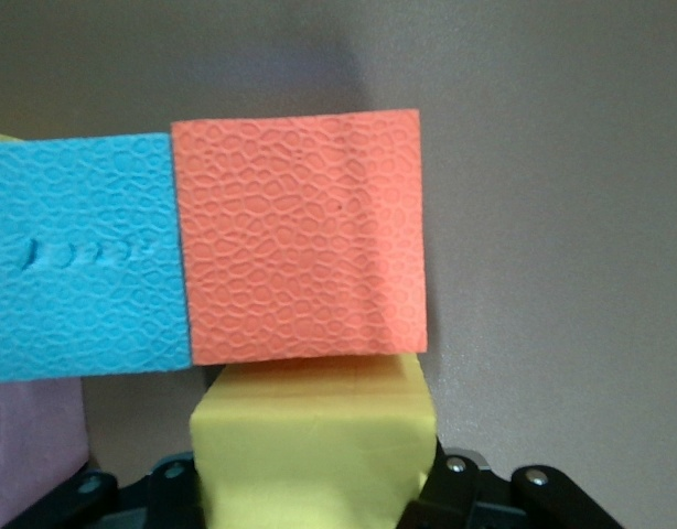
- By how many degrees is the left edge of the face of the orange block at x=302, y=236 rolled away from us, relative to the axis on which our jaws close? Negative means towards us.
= -1
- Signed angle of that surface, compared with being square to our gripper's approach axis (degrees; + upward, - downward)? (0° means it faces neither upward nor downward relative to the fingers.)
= 0
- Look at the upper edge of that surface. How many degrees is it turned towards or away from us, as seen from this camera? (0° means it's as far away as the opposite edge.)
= 3 degrees towards.
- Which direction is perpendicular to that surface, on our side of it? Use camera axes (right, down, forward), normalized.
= (-0.02, 0.11, -0.99)
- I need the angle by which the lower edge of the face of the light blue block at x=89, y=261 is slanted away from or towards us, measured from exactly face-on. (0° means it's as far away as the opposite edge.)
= 6 degrees away.
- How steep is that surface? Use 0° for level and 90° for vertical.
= 2 degrees.
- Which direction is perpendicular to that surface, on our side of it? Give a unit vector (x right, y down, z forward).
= (0.00, 0.10, -0.99)
